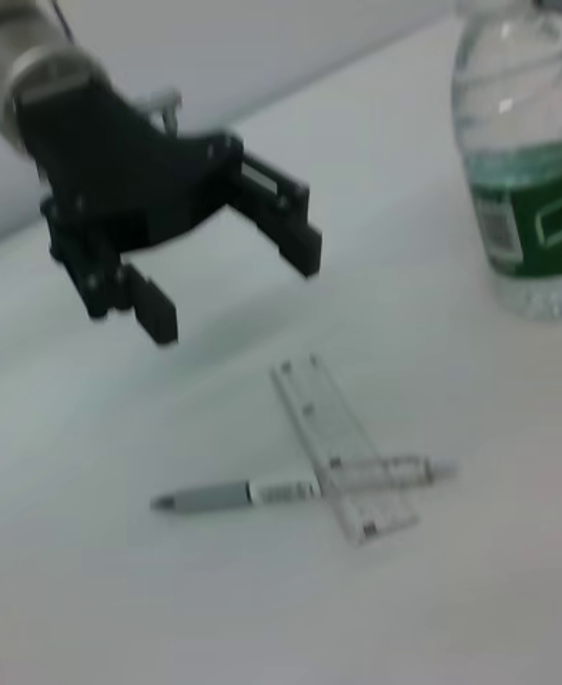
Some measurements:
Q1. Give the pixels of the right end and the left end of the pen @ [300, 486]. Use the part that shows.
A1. [454, 463] and [152, 508]

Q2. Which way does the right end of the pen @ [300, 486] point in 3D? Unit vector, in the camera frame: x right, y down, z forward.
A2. (0.95, -0.20, -0.23)

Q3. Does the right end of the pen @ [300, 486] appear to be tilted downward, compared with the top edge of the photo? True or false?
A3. false

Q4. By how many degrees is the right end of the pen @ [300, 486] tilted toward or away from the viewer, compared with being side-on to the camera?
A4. toward the viewer by 15°

